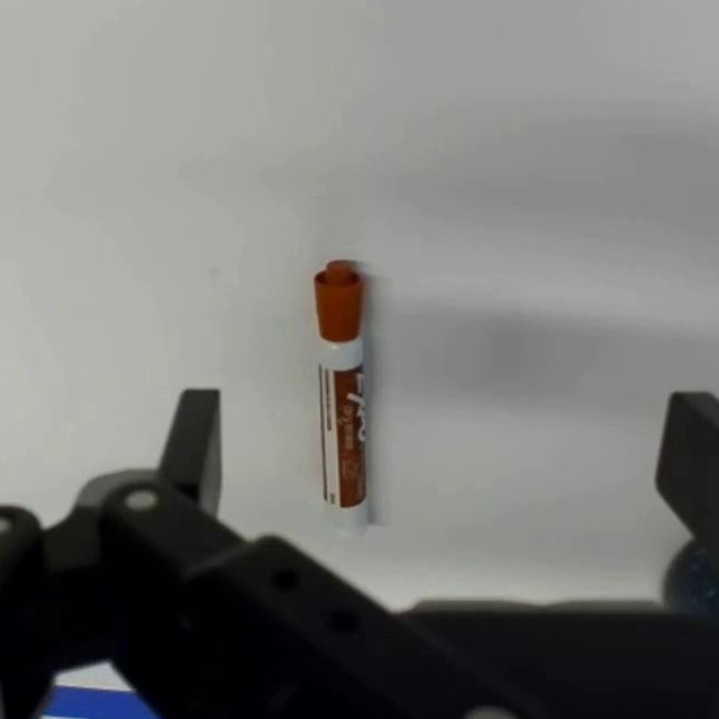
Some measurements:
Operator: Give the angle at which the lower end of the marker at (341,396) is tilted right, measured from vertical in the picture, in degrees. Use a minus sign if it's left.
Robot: 2
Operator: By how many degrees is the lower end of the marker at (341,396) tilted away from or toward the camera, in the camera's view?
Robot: 38° away from the camera
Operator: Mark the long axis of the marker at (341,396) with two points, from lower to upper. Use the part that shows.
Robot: (347,535) and (336,261)
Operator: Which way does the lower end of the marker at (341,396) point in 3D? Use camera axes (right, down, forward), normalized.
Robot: x=0.02, y=0.82, z=0.57
